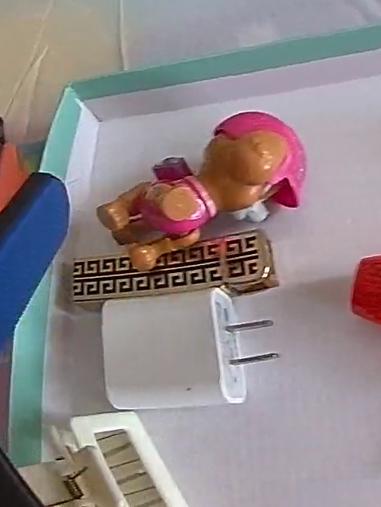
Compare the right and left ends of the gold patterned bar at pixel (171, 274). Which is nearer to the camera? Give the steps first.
Ends: right (273, 253); left (68, 288)
Axis, left to right (right, down, forward): x=0.93, y=-0.20, z=-0.31
Result: Right.
